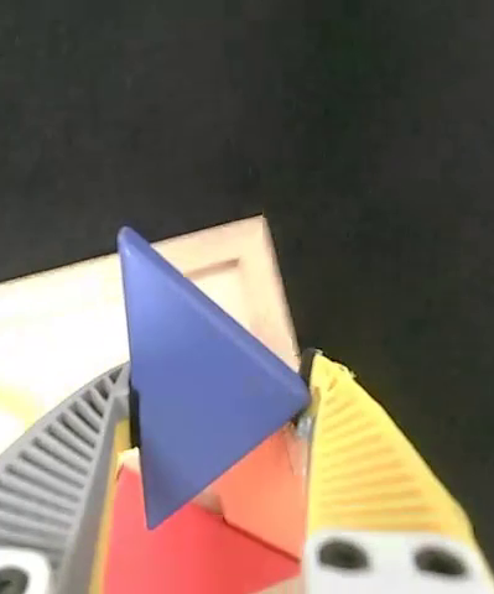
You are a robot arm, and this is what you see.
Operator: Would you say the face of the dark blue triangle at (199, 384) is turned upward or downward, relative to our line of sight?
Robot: Down
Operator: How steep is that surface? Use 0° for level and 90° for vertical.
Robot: 31°
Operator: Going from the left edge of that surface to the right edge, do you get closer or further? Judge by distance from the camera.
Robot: Closer
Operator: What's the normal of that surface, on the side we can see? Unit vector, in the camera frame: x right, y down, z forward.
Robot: (-0.13, 0.35, -0.93)
